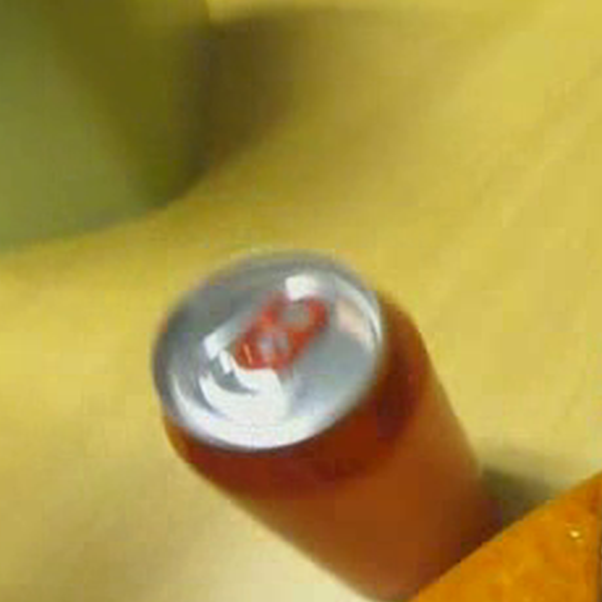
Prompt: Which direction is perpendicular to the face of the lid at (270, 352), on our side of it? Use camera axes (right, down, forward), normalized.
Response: [-0.31, -0.52, -0.80]

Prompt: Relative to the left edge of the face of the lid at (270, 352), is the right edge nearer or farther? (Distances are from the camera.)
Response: nearer

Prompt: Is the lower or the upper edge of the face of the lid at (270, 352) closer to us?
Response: lower

